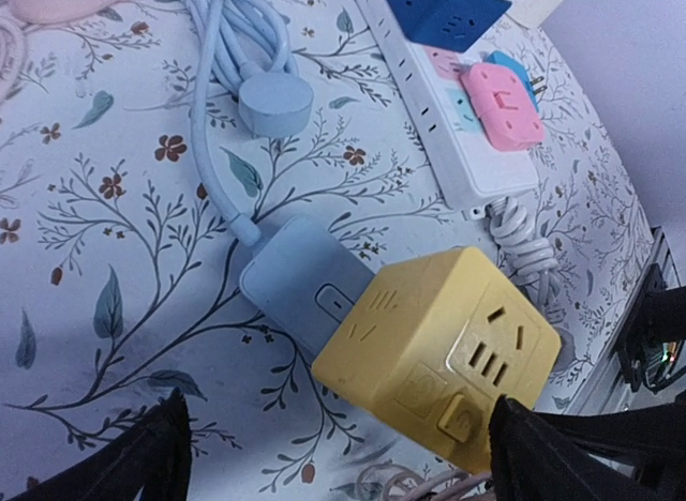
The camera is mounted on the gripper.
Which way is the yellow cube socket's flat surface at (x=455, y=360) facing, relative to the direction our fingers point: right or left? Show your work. Normal (right, down, forward): (0.33, -0.18, -0.93)
Fingers: (0.00, -0.46, 0.89)
Result: right
